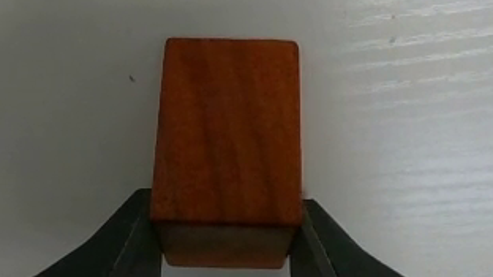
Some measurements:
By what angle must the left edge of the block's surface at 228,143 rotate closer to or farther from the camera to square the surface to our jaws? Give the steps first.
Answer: Normal (right, down, forward): x=0.09, y=-0.31, z=-0.95
Line between the fingertips: x=1.00, y=-0.01, z=0.03
Result: Turn it 4° farther from the camera.
